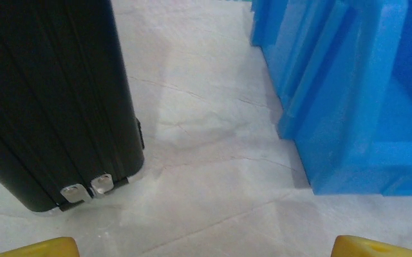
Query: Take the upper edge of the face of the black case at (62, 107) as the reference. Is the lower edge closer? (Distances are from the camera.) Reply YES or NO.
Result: NO
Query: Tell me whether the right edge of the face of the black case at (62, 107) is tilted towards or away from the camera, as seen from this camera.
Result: Away
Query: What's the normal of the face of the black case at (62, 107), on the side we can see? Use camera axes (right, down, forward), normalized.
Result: x=0.55, y=0.57, z=-0.62
